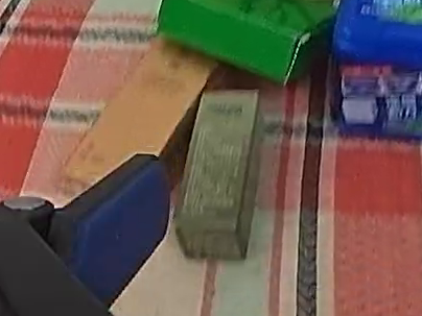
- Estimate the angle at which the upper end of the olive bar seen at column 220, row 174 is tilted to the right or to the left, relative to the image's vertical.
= To the right by 8 degrees
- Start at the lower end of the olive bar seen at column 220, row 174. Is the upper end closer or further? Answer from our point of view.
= Further
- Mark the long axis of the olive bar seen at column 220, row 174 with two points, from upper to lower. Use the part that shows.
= column 233, row 87 and column 209, row 261
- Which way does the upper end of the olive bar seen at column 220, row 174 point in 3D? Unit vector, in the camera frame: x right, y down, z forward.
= x=0.13, y=-0.81, z=0.57
